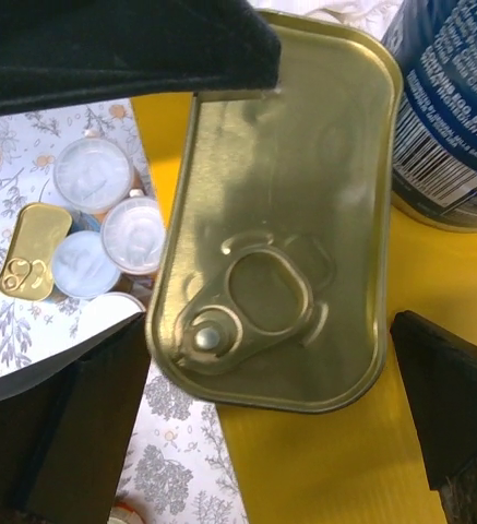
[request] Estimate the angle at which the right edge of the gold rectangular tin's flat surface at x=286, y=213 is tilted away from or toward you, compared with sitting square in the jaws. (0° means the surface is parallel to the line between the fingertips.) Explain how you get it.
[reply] Normal (right, down, forward): (0.05, -0.18, -0.98)
Line between the fingertips: (1.00, 0.00, -0.10)
Result: 9 deg away
